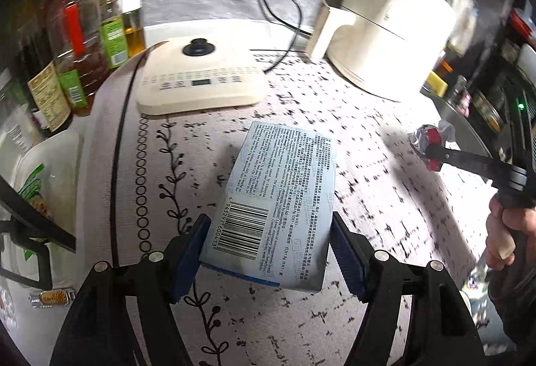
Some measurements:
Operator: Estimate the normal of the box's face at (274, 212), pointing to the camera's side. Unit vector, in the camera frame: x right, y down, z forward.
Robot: x=0.07, y=-0.51, z=-0.86
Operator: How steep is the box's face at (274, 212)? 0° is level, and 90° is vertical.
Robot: 6 degrees
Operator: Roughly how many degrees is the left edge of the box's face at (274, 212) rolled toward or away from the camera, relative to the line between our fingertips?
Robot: 3 degrees toward the camera
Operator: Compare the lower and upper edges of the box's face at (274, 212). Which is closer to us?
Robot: the lower edge
